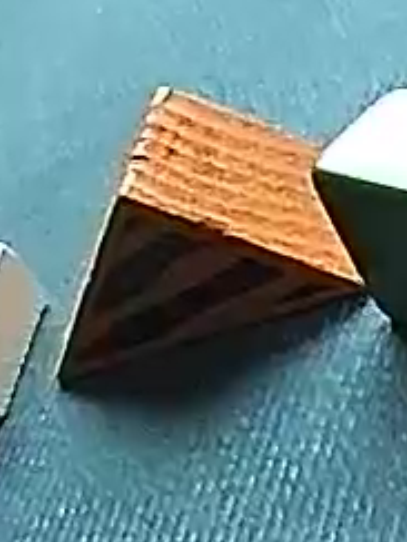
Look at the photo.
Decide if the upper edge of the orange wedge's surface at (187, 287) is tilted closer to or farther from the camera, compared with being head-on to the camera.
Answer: closer to the camera
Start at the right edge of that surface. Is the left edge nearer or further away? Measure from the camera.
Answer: further away
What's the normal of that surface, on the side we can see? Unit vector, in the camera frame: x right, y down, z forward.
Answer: x=-0.18, y=0.61, z=-0.77
